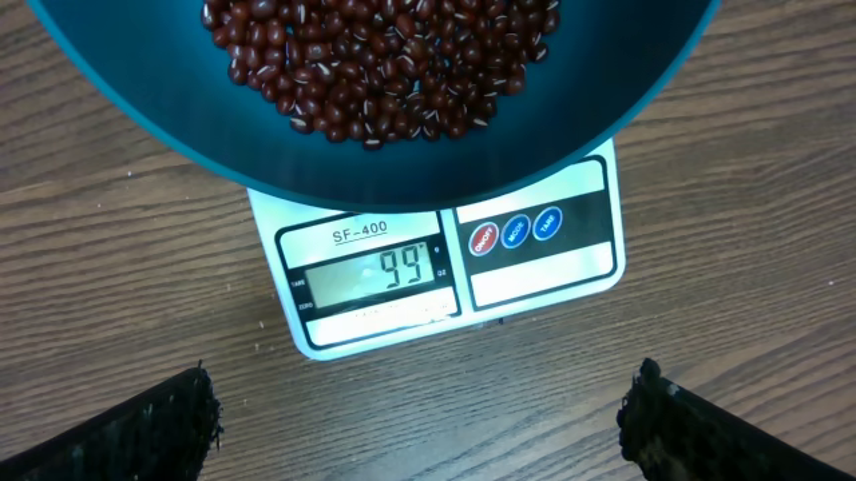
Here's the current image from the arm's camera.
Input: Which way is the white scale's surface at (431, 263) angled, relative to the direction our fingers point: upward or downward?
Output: up
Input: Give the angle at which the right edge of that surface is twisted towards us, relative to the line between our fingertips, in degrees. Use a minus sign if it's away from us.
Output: -6
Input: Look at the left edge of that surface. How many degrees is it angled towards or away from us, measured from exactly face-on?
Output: 7° towards
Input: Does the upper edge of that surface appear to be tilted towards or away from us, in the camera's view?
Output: towards
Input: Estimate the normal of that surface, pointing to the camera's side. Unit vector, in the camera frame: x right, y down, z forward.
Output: x=0.10, y=0.22, z=-0.97
